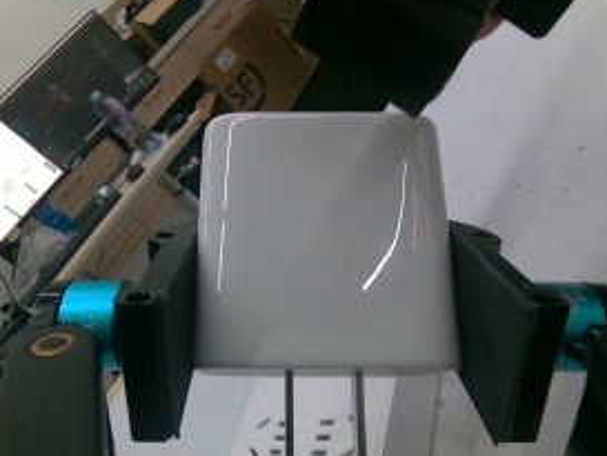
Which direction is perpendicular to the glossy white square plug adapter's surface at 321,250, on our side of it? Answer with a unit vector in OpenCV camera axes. x=0.04, y=-0.35, z=-0.93
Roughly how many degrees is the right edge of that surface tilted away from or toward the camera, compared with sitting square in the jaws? 1° toward the camera
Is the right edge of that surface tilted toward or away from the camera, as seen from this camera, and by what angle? 5° away from the camera
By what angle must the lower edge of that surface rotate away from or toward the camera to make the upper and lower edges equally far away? Turn it 18° away from the camera
